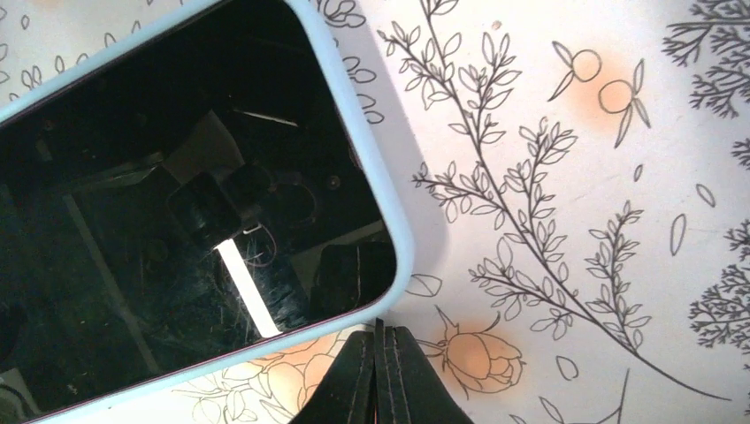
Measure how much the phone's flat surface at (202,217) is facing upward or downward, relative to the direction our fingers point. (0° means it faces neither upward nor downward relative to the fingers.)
15° up
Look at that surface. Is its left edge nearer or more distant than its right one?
more distant
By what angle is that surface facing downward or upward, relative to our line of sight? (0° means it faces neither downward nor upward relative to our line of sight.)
13° down
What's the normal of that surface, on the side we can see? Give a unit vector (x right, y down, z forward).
x=-0.16, y=0.18, z=-0.97
